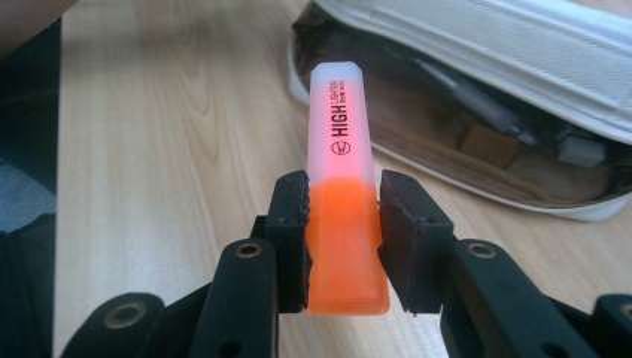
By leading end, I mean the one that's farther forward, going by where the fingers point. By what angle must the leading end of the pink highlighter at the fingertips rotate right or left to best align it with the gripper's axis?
Turn it 2 deg left.
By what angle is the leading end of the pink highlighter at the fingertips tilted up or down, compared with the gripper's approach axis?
32 deg up.
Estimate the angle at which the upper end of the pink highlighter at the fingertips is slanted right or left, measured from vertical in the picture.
2 deg left.
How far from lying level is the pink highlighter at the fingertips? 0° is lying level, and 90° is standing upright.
12 deg.
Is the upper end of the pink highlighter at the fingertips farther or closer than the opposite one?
Farther.
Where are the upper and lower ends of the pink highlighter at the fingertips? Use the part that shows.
(x=336, y=62) and (x=345, y=314)
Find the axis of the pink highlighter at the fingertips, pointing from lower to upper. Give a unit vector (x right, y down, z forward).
[0.02, -0.76, 0.65]
